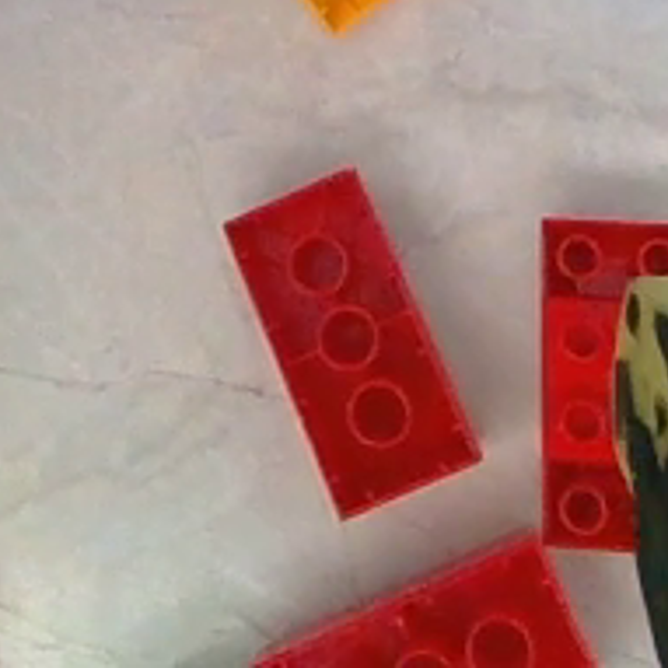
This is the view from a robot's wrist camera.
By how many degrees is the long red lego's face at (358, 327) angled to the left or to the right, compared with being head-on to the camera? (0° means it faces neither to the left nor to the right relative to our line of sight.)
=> 8° left.
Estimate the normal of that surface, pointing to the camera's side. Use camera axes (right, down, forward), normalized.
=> [-0.15, 0.03, -0.99]
